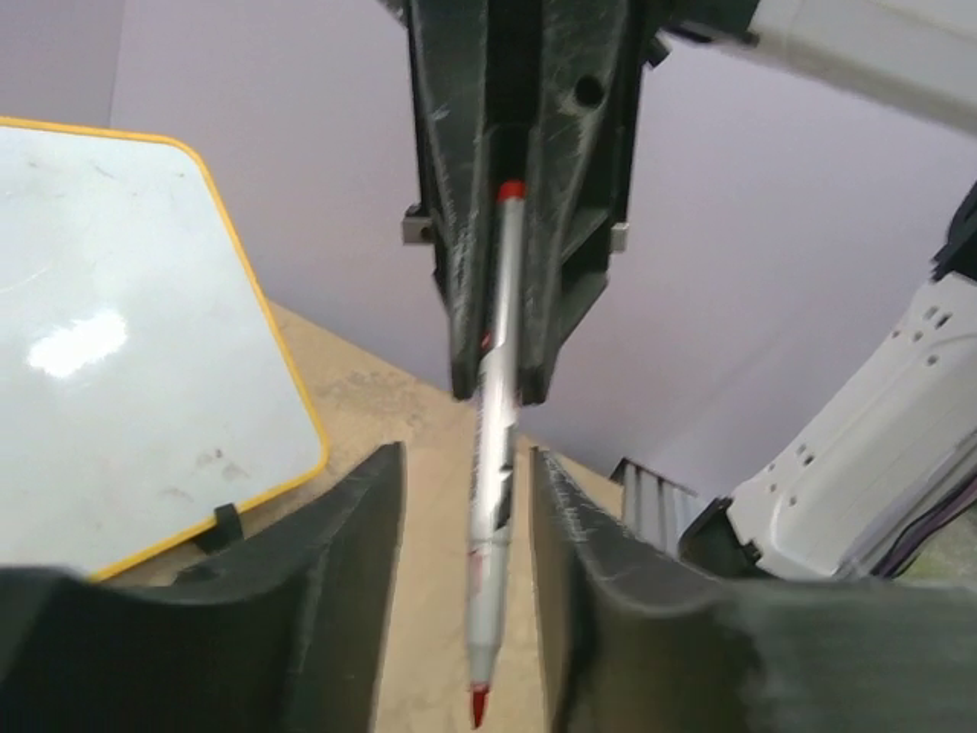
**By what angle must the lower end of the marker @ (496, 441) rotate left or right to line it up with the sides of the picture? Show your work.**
Ends: lower (476, 727); upper (514, 180)
Result: Turn it 4° right.

